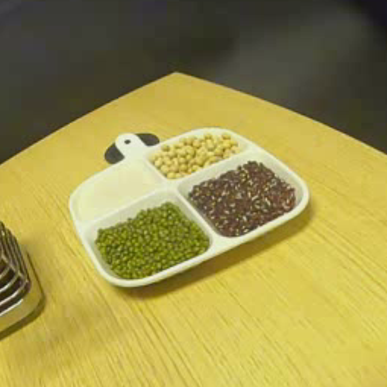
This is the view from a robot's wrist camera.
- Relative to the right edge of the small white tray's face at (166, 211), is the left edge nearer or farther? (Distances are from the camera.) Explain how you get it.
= Normal (right, down, forward): [-0.30, -0.68, -0.67]
Result: Farther
